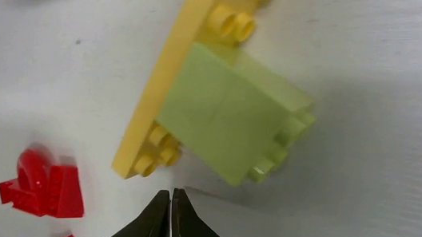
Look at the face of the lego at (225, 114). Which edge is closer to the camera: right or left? The right edge
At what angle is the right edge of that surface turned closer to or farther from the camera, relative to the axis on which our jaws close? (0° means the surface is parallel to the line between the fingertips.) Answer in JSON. {"direction": "closer", "degrees": 32}
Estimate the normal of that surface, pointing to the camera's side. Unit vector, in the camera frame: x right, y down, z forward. [-0.46, 0.13, -0.88]
